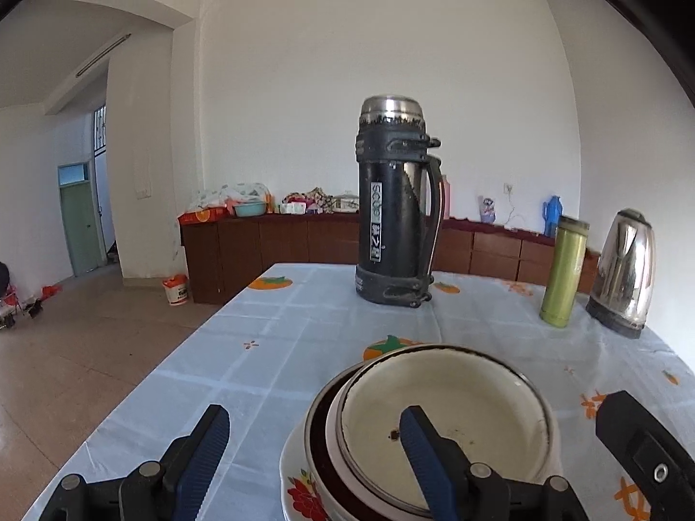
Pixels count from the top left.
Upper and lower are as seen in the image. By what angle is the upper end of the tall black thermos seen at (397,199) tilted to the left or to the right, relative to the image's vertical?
Left by 1°
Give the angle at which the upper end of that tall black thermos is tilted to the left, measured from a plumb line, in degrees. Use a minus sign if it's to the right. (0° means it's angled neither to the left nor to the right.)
2
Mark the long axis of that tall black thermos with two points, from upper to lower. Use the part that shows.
(391,95) and (395,306)
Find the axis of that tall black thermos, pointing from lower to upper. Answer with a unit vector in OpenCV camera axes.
(-0.02, -0.97, -0.23)
